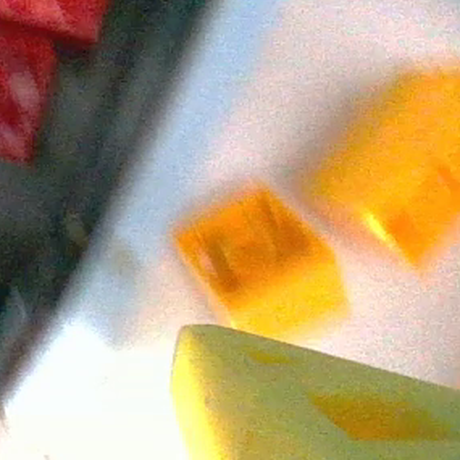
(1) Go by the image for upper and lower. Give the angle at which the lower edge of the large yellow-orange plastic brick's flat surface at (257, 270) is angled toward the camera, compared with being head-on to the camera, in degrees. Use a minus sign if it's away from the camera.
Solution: 35
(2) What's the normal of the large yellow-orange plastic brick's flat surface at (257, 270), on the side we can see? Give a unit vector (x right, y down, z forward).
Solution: (-0.17, -0.61, -0.78)
